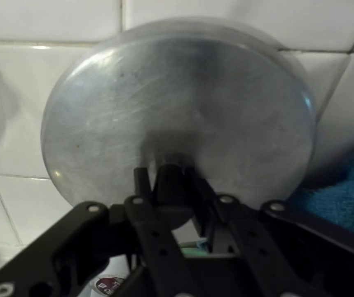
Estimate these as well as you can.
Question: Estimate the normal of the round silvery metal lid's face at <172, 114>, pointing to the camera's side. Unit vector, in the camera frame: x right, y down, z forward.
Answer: (0.05, 0.57, -0.82)

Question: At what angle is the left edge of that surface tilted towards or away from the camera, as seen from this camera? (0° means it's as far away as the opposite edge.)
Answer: towards the camera by 3°

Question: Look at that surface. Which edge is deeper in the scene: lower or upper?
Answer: the lower edge

